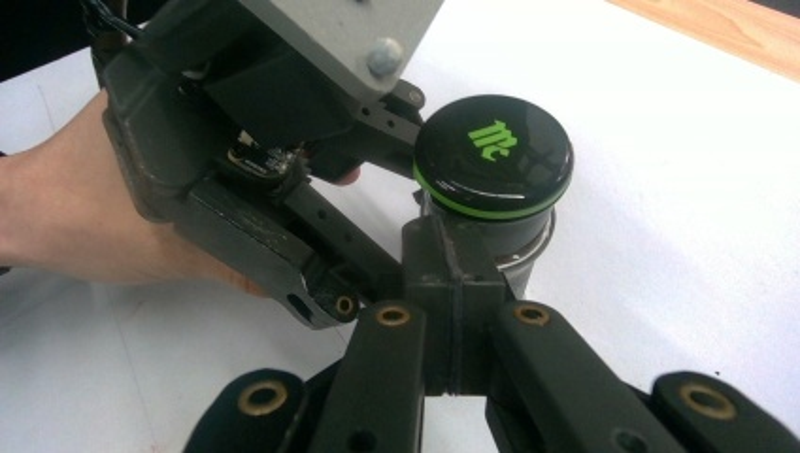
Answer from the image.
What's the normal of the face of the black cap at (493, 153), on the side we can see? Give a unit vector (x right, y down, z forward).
x=-0.14, y=-0.51, z=-0.85
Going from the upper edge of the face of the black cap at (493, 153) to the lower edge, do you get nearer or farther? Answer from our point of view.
Nearer
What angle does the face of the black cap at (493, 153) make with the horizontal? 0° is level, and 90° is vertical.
2 deg
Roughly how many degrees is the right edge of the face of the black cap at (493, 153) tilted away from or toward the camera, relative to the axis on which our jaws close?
Toward the camera by 9 deg
